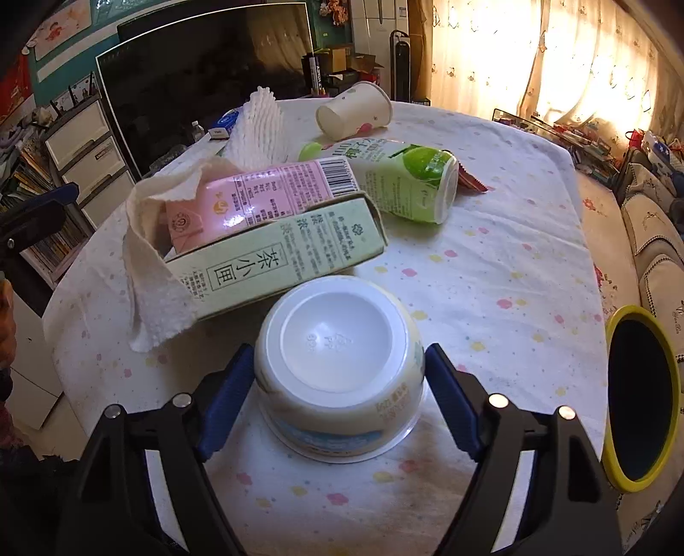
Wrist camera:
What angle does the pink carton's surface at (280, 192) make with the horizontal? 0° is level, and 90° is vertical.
40°.

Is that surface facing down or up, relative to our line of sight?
Up.

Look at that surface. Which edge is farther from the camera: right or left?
The right edge.

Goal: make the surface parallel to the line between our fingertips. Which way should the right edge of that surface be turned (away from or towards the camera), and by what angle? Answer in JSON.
{"turn": "towards", "degrees": 26}

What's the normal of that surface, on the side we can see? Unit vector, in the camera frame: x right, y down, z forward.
x=0.45, y=-0.19, z=-0.87

